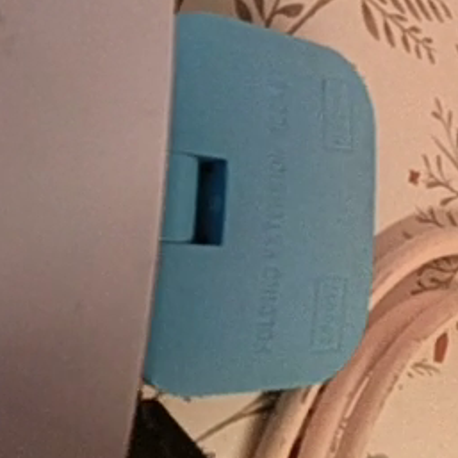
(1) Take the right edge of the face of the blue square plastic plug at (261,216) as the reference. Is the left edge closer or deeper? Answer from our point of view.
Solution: Closer.
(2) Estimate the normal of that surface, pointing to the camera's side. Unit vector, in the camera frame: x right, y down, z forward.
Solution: [0.57, 0.01, -0.82]
